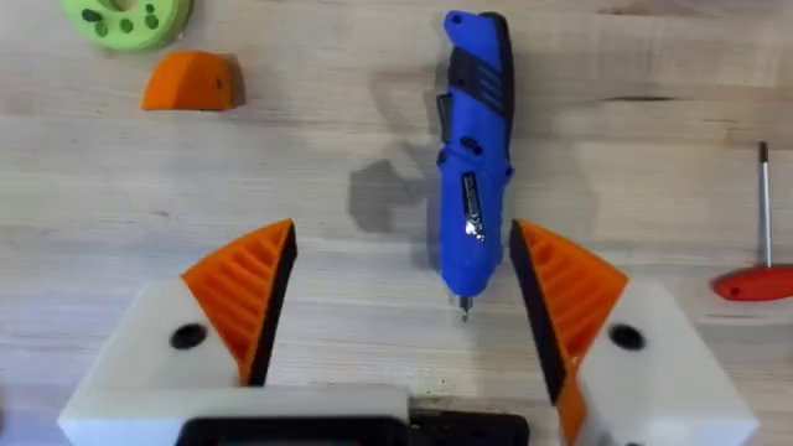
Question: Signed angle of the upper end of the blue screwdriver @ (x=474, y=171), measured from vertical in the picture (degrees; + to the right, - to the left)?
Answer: 4

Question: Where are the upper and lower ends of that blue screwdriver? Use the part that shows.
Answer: (x=485, y=11) and (x=464, y=320)

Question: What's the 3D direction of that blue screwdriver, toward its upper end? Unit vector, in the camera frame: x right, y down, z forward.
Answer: x=0.04, y=-0.98, z=-0.20

